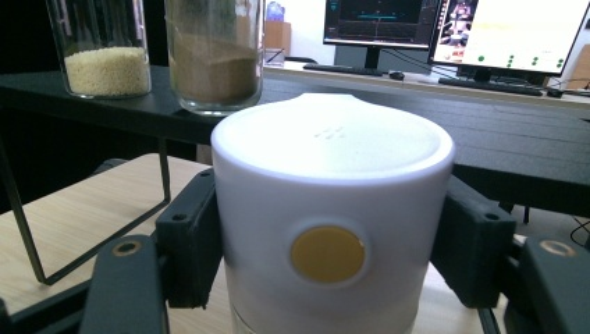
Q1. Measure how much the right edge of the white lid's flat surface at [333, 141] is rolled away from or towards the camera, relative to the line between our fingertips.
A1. away by 1 deg

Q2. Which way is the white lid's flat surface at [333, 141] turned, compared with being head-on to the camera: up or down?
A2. up

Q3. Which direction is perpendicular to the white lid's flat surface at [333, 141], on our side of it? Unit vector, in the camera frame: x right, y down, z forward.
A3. [0.02, -0.87, -0.49]

